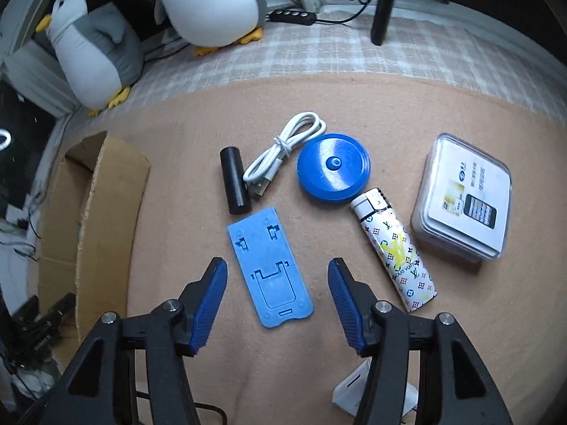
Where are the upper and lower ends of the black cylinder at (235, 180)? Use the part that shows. (229, 146) and (241, 214)
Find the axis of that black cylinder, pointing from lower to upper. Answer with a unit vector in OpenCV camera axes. x=-0.25, y=-0.93, z=0.28
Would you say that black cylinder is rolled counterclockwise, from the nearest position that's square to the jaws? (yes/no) Yes.
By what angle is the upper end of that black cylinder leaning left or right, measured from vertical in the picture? Left by 11°.
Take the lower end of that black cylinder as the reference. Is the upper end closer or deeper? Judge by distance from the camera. Deeper.
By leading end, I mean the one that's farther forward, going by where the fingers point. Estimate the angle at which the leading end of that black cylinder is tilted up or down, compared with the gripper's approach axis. Up by 56°.
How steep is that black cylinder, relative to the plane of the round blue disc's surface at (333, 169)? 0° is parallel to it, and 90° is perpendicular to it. 0°.
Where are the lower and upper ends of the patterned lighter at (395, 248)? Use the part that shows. (423, 305) and (363, 193)
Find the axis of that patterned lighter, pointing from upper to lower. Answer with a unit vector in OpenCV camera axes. x=0.42, y=0.84, z=-0.34
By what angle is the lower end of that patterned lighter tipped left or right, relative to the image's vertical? Right by 28°.
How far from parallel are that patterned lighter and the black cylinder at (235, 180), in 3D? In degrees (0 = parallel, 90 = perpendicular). 12°.
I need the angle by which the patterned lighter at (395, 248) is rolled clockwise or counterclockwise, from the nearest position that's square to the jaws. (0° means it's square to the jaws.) Counterclockwise by 31°.
